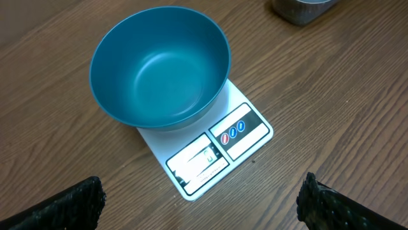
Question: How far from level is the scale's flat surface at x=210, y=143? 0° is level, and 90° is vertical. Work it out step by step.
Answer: Normal (right, down, forward): (-0.04, -0.30, -0.95)
Up: (-0.09, -0.38, -0.92)
Result: 6°

